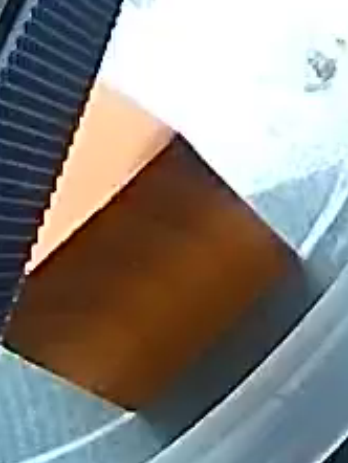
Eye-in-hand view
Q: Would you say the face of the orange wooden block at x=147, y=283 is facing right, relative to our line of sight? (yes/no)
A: yes
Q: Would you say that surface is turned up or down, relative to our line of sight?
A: down
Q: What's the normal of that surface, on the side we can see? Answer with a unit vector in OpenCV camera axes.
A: x=0.56, y=0.62, z=-0.55
